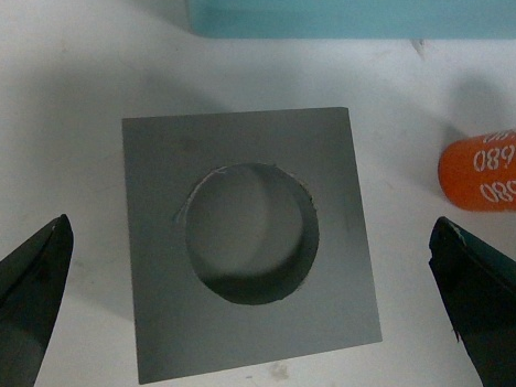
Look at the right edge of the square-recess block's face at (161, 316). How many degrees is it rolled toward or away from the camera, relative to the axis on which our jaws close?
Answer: Away by 9 deg.
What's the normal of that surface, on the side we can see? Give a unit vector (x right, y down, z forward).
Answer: x=0.29, y=-0.06, z=-0.96
